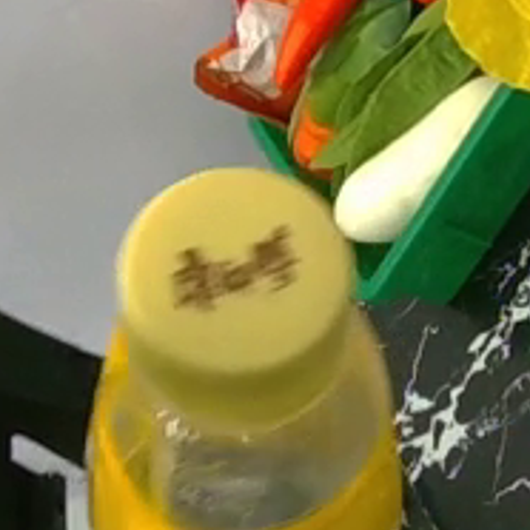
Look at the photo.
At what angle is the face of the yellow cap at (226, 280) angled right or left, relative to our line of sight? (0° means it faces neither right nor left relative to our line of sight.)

0 deg.

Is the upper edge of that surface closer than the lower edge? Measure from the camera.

No.

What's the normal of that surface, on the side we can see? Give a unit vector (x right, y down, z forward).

(0.03, -0.34, -0.94)

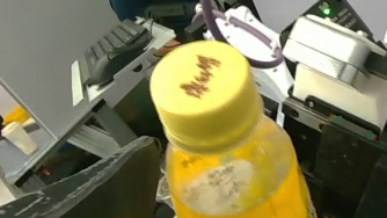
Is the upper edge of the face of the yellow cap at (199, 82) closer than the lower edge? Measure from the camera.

No.

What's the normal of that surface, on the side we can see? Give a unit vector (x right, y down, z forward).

(-0.22, -0.58, -0.79)

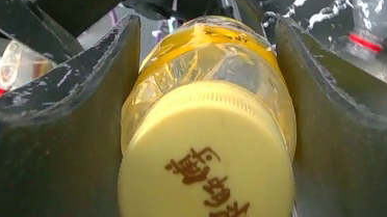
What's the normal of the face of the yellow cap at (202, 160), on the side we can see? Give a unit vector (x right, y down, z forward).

(-0.07, 0.30, -0.95)

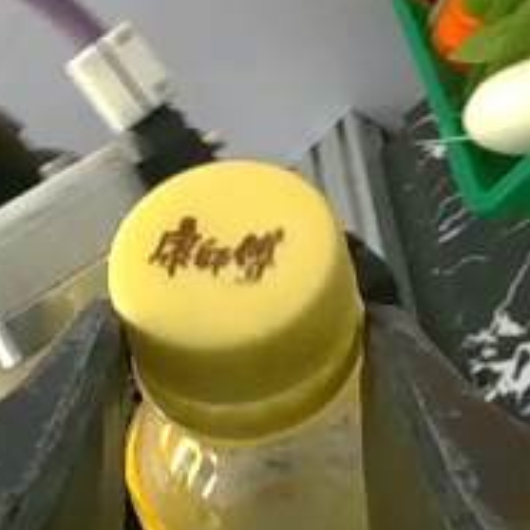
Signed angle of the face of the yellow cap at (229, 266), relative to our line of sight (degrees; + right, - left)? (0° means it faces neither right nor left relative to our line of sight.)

-14

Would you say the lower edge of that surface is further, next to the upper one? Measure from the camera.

No.

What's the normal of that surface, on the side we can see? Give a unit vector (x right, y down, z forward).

(-0.18, -0.54, -0.82)

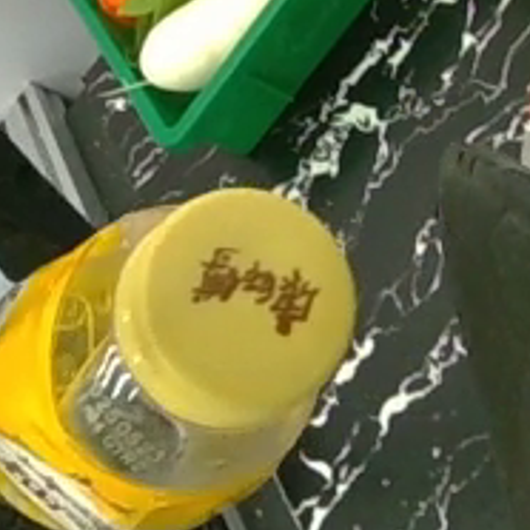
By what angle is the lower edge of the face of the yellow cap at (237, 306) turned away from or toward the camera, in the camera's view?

Toward by 4 deg.

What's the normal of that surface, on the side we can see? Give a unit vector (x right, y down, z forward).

(0.28, -0.10, -0.96)

